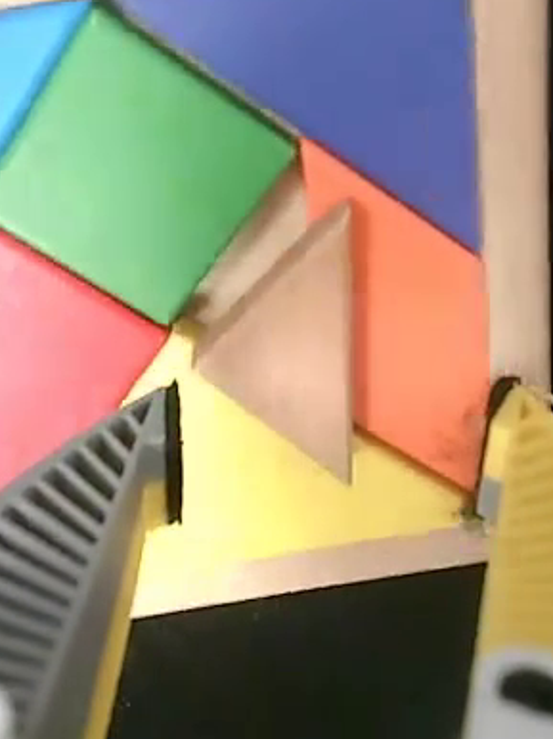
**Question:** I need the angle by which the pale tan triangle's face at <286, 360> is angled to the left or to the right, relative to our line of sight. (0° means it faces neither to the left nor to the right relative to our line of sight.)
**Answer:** 5 degrees to the left

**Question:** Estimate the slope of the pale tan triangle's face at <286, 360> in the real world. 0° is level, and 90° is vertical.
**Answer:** 10 degrees

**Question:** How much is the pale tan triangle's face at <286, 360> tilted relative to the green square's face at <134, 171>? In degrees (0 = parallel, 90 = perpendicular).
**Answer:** 9 degrees

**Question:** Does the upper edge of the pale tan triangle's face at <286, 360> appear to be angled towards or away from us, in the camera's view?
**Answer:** towards us

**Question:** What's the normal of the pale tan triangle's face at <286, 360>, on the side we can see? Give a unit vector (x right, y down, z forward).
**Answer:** (-0.09, 0.45, -0.89)

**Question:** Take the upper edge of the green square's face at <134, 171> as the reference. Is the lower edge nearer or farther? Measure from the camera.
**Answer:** farther

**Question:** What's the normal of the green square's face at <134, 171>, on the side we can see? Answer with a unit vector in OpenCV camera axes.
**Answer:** (0.04, 0.52, -0.86)

